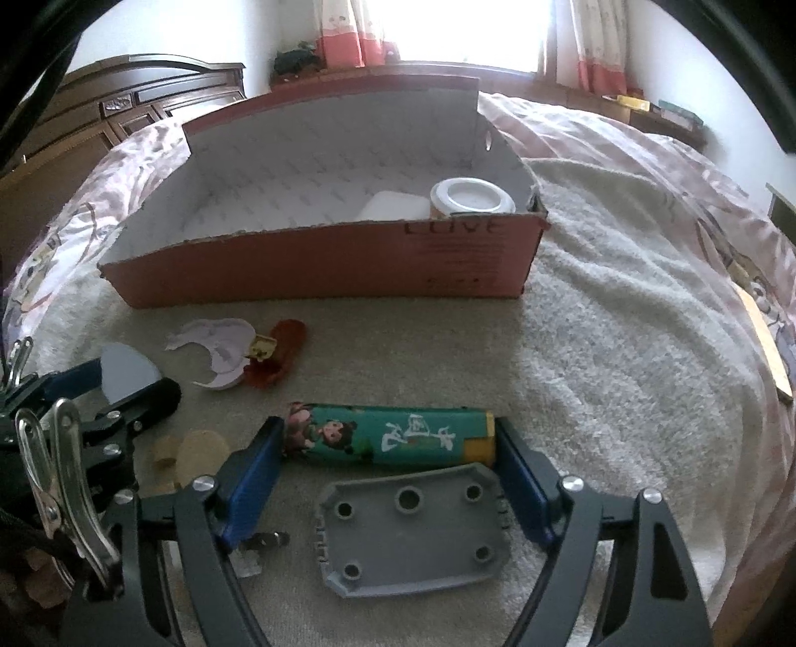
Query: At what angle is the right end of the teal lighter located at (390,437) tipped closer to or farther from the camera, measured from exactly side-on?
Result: Closer to the camera by 4°.
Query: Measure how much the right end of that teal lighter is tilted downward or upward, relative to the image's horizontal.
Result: Downward by 2°.
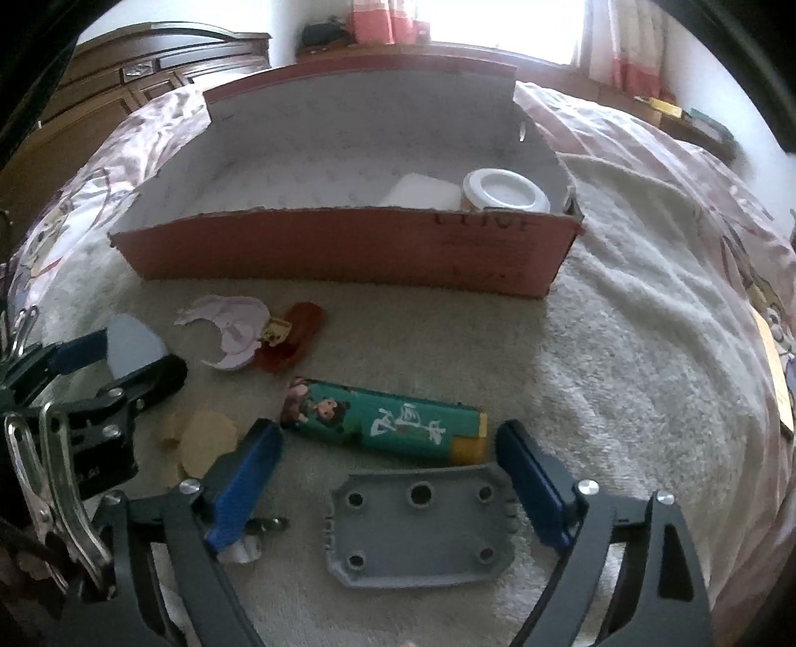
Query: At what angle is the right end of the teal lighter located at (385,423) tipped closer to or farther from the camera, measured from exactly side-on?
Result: Closer to the camera by 6°.
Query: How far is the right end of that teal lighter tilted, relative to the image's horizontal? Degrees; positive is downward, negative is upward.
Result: 11
